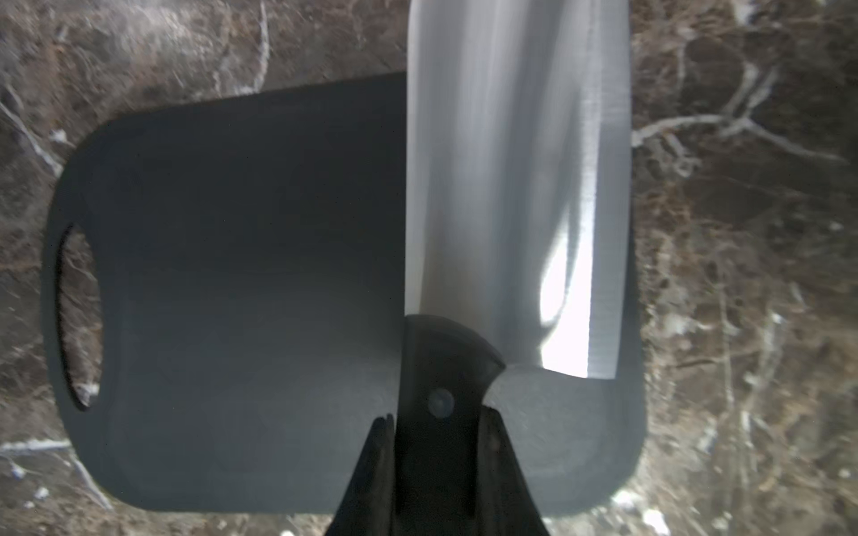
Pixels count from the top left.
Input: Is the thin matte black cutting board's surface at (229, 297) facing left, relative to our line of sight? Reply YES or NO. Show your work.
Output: Normal (right, down, forward): (-0.08, 0.03, -1.00)
Result: YES
